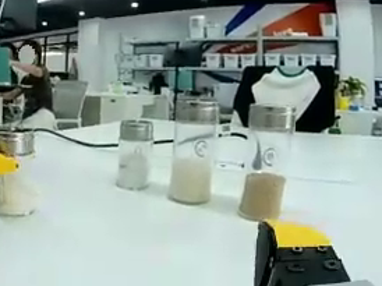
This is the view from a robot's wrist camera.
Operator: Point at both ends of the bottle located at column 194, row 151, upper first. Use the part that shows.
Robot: column 198, row 99 and column 188, row 203
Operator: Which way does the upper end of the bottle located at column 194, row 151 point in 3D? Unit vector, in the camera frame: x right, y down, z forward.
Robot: [0.07, -0.98, -0.19]
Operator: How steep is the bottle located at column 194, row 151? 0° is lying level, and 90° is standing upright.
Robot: 90°
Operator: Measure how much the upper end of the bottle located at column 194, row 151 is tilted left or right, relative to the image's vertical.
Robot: 5° right
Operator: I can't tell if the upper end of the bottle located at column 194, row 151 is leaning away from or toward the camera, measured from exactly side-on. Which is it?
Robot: toward
